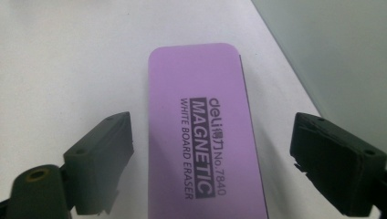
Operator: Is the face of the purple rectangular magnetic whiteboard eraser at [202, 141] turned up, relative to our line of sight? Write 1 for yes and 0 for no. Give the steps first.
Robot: Normal (right, down, forward): x=-0.01, y=-0.34, z=-0.94
Result: 1
